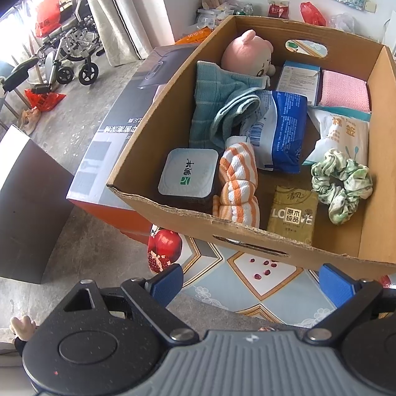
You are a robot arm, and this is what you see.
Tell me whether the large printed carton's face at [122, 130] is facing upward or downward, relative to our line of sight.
Upward
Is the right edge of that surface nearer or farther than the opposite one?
Nearer
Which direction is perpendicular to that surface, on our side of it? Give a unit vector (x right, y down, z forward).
(-0.22, -0.41, -0.88)
